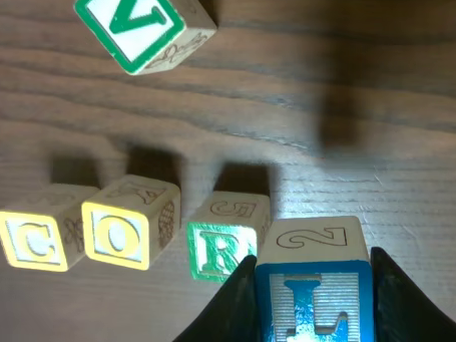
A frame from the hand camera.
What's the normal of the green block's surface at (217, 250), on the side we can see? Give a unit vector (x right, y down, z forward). (-0.32, 0.35, -0.88)
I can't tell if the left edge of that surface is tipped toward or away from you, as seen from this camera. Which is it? Away
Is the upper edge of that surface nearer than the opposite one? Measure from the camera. Yep
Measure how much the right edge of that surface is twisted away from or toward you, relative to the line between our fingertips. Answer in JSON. {"direction": "toward", "degrees": 6}
